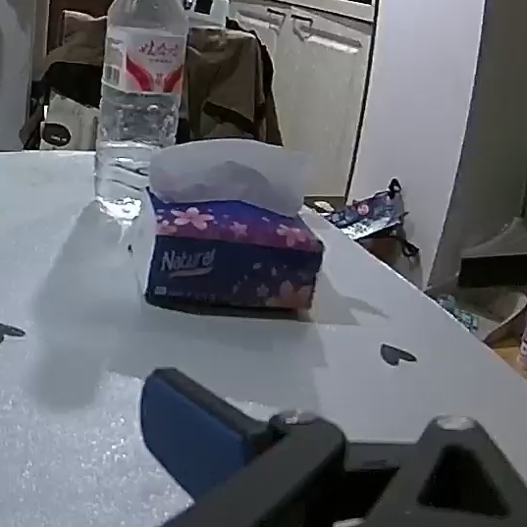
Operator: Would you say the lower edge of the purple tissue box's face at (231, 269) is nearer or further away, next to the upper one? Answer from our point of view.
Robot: further away
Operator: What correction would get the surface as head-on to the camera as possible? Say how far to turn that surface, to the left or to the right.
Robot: turn it to the left by 12°
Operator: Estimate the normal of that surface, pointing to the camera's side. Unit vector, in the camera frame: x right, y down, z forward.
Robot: (0.23, 0.39, -0.89)
